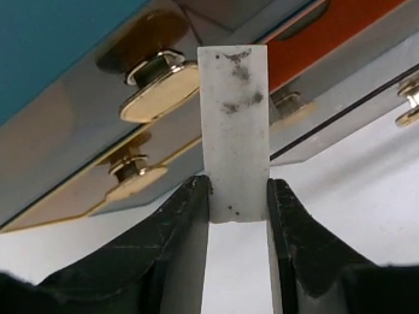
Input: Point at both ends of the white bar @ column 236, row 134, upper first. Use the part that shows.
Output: column 232, row 46 and column 239, row 222
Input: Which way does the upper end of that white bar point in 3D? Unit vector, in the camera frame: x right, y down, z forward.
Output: [-0.05, -0.95, -0.30]
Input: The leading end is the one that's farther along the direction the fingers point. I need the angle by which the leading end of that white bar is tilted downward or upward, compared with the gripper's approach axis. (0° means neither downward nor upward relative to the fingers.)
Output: 54 degrees upward
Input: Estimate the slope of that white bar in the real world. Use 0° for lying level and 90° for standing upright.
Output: 16 degrees
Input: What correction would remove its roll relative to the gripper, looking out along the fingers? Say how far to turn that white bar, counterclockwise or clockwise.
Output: turn it 1 degree clockwise
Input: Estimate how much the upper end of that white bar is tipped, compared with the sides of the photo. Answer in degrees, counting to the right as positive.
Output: -2
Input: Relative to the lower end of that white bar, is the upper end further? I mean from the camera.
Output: no
